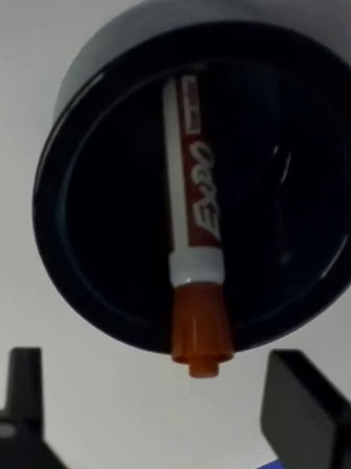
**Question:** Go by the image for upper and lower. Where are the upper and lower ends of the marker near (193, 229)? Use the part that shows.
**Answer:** (183, 75) and (204, 377)

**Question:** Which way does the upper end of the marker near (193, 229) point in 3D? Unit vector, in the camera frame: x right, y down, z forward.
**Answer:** x=-0.07, y=-0.94, z=0.32

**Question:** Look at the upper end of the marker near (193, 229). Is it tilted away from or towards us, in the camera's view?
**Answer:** away

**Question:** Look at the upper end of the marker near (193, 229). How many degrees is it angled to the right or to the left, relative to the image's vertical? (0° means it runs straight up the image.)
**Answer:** 4° left

